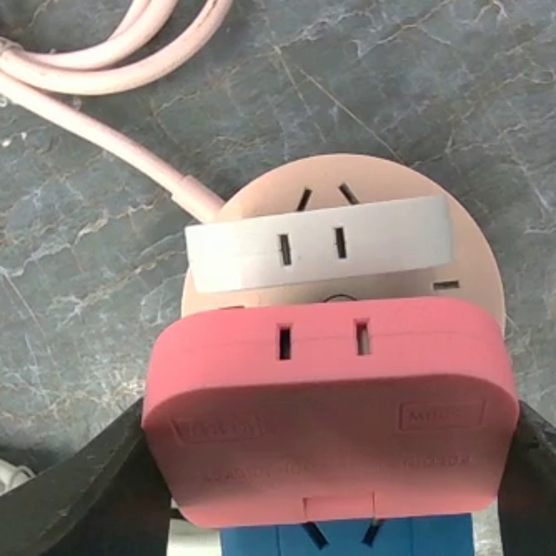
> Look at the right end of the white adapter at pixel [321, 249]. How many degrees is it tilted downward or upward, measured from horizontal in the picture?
7 degrees upward
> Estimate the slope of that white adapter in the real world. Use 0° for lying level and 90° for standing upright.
11 degrees
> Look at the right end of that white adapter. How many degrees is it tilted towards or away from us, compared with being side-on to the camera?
5 degrees away from us
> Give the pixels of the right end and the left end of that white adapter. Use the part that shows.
[452, 234] and [189, 265]
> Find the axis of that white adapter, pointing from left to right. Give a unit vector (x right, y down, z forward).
[0.99, -0.13, 0.03]
